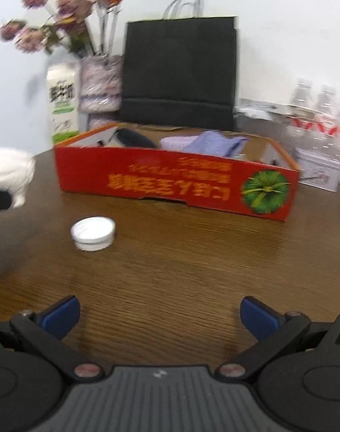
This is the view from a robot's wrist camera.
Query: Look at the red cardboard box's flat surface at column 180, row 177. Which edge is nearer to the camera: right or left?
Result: the right edge
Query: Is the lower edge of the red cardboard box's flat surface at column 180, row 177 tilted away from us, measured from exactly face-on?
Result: yes
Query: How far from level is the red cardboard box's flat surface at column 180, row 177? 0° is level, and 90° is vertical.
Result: 88 deg
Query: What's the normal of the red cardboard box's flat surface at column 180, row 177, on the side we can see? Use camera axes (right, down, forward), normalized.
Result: (-0.21, 0.49, -0.84)
